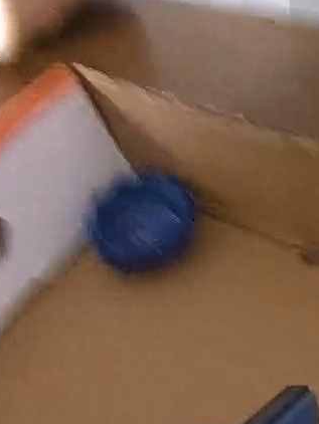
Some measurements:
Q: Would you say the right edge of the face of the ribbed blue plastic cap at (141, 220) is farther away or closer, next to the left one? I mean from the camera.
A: Closer.
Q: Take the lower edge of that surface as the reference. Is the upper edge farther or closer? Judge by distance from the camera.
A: Farther.
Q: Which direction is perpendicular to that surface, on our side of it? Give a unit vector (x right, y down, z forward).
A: x=-0.27, y=-0.61, z=-0.74
